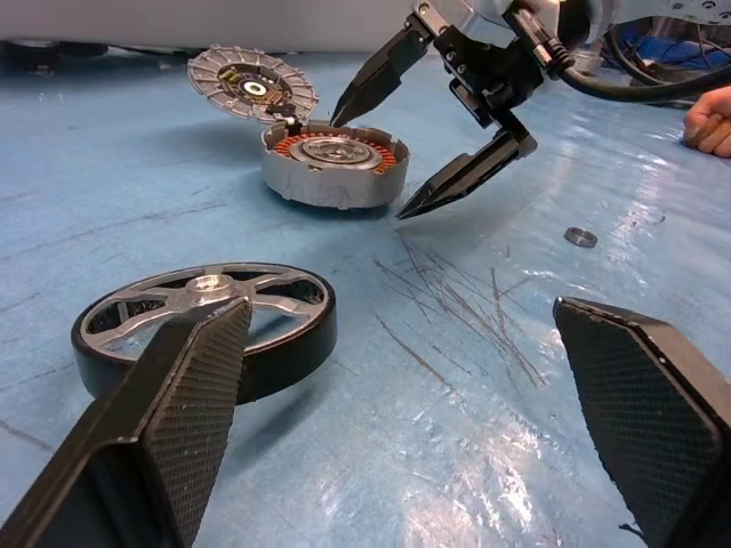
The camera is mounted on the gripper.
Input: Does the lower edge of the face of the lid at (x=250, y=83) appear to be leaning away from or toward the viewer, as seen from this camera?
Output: Toward the viewer
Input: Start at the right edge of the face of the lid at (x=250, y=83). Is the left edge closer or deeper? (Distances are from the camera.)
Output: Closer
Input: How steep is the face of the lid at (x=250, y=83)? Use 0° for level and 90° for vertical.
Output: 29°
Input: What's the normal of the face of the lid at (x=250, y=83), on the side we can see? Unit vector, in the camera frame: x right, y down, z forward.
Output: x=0.41, y=-0.48, z=-0.77
